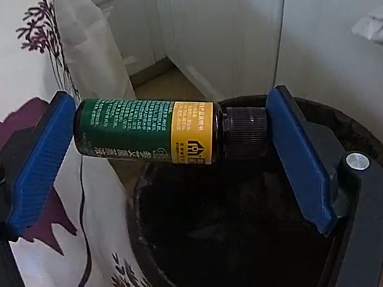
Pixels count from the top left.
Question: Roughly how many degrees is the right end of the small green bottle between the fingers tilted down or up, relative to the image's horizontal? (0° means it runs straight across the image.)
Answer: down by 1°

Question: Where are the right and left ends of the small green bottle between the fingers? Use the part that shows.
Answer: (267, 131) and (74, 127)

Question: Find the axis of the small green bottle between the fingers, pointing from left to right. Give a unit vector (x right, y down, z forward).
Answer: x=1.00, y=0.01, z=0.01

